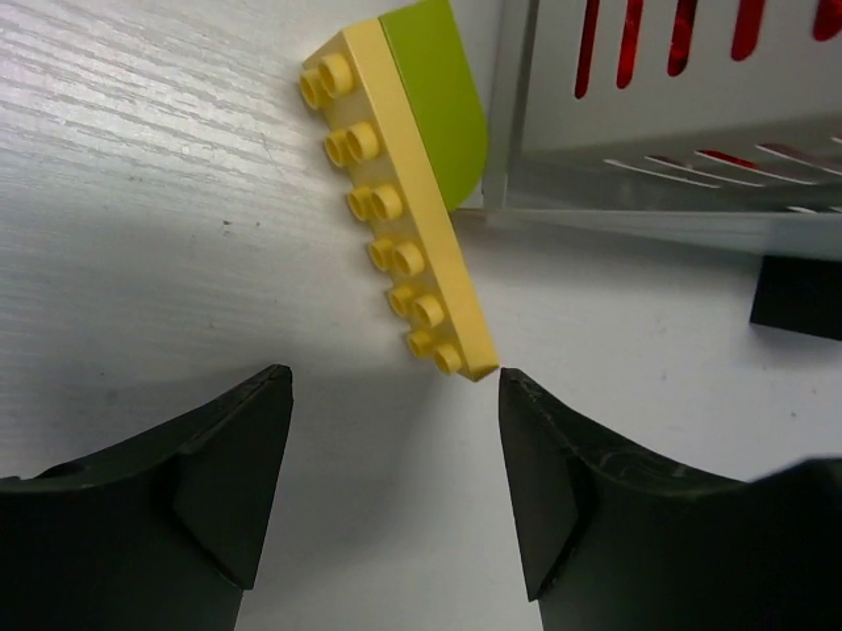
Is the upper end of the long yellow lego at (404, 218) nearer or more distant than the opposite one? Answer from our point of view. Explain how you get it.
Ends: upper (336, 32); lower (464, 384)
Axis, lower to upper (right, down, forward): (-0.33, -0.86, -0.39)
Result: nearer

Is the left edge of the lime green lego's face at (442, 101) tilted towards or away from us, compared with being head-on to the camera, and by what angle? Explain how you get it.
Normal (right, down, forward): (0.47, 0.20, -0.86)
Result: towards by 31 degrees

